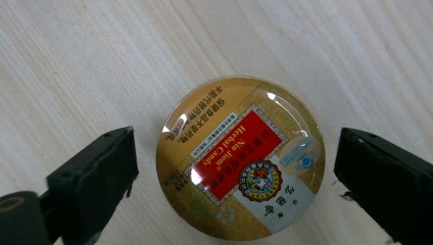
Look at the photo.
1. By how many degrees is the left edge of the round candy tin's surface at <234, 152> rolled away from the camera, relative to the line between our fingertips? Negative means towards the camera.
2
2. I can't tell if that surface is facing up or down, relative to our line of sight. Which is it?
Down
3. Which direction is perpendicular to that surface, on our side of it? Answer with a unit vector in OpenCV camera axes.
[-0.02, 0.08, -1.00]
